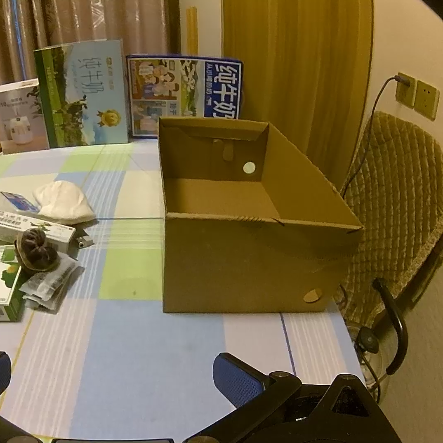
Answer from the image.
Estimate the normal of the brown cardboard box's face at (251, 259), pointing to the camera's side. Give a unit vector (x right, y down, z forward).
[0.16, 0.56, -0.81]
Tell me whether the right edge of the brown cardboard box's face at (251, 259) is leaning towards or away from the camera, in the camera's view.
Away from the camera
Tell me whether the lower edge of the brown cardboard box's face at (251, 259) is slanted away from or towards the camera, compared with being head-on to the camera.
Away from the camera
